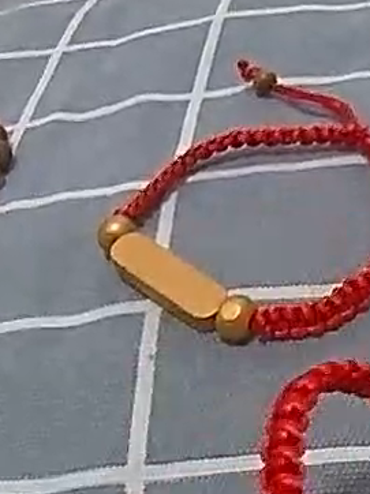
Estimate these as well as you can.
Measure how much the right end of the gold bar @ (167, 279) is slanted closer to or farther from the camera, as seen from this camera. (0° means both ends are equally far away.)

Closer to the camera by 35 deg.

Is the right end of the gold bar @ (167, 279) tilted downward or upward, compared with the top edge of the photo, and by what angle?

Downward by 36 deg.

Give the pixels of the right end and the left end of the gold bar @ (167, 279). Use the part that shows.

(220, 317) and (115, 241)

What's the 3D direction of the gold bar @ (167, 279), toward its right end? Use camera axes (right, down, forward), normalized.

x=0.67, y=0.46, z=-0.58

